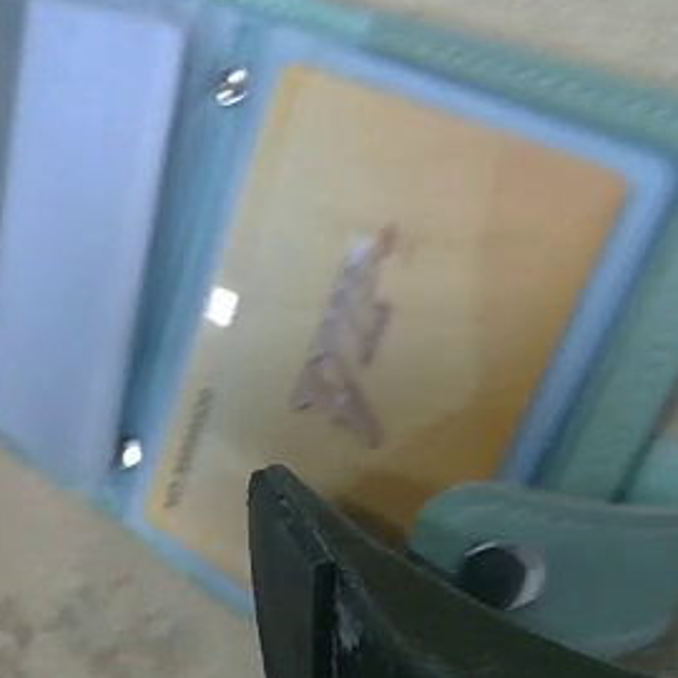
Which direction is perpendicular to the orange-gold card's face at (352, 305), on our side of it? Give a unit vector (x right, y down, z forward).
x=-0.50, y=0.04, z=-0.86
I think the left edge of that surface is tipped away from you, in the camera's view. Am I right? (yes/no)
Yes.
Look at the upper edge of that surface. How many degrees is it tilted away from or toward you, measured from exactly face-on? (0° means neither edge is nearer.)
1° toward me.
